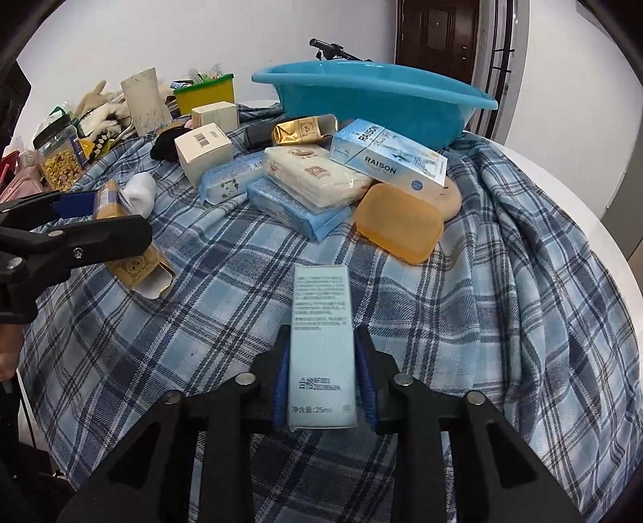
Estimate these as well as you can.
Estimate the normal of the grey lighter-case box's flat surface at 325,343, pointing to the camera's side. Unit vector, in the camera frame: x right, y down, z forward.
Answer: (-0.03, -0.65, -0.76)
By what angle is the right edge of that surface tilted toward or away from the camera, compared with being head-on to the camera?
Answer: toward by 1°
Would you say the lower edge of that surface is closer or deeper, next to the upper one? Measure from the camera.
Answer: closer
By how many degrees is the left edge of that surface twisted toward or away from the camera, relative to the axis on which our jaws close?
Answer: away by 2°
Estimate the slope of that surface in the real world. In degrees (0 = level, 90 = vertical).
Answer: 2°
